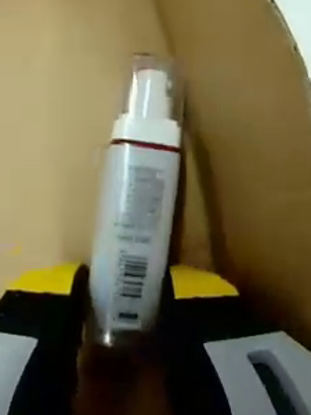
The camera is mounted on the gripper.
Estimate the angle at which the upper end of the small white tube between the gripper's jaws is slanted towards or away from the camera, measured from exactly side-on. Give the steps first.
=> Ends: upper (x=157, y=57); lower (x=114, y=346)
Axis, lower to upper (right, down, forward): [0.13, -0.99, 0.10]
Result: Away from the camera by 8 degrees
